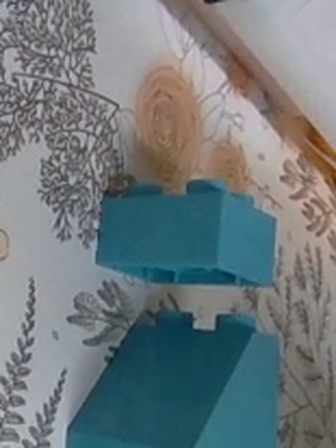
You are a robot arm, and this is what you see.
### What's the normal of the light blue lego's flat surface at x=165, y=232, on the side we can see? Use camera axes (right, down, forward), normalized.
x=-0.47, y=-0.17, z=-0.87

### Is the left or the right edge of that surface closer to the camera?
Right

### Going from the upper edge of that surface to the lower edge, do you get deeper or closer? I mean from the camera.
Closer

